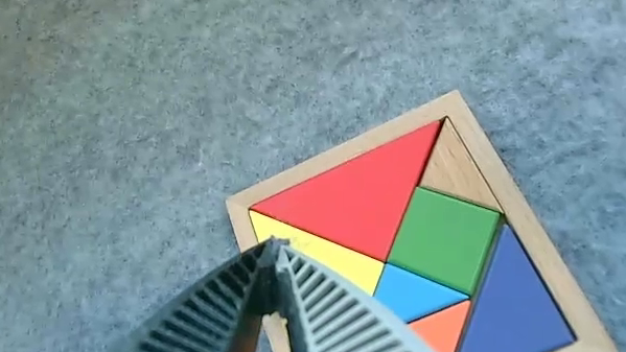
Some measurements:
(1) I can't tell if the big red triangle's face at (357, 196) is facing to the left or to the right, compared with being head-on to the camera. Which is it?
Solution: left
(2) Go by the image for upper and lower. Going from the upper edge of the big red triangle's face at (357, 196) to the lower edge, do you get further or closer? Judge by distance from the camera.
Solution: closer
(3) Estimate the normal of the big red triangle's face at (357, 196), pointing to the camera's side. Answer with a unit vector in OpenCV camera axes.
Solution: [-0.24, -0.34, -0.91]
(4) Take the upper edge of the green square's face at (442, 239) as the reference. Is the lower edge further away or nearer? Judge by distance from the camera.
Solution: nearer
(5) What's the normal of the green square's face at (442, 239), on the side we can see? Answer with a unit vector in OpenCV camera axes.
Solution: [-0.22, -0.33, -0.92]
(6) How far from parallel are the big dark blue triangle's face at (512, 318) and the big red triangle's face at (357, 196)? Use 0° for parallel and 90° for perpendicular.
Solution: 3°
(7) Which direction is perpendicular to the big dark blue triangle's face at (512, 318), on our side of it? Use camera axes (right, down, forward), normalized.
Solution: [-0.20, -0.32, -0.93]
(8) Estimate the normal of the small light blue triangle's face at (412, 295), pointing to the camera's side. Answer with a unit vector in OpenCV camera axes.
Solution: [-0.22, -0.33, -0.92]
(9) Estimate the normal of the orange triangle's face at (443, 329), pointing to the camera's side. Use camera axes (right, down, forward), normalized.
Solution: [-0.19, -0.30, -0.94]
